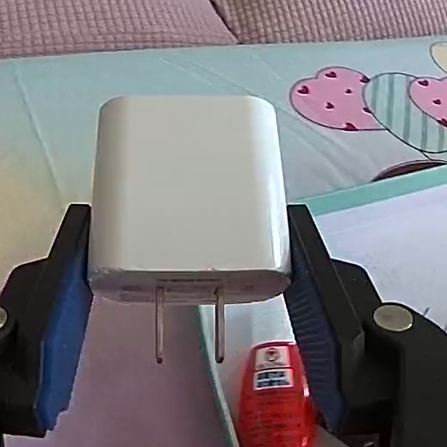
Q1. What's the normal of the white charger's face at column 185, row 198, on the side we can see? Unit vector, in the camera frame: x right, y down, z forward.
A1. (0.13, -0.34, -0.93)

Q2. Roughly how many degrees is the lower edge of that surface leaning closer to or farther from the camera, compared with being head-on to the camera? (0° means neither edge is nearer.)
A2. closer to the camera by 22°

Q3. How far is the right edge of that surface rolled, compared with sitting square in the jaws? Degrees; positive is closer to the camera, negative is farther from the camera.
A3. -3

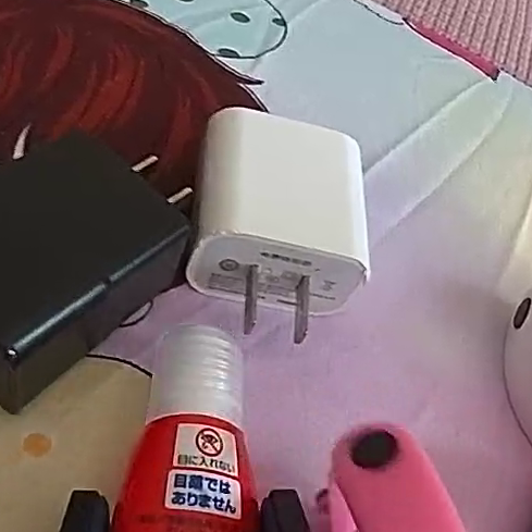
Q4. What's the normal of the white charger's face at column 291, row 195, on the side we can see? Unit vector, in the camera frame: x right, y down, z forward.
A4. (0.28, -0.53, -0.80)

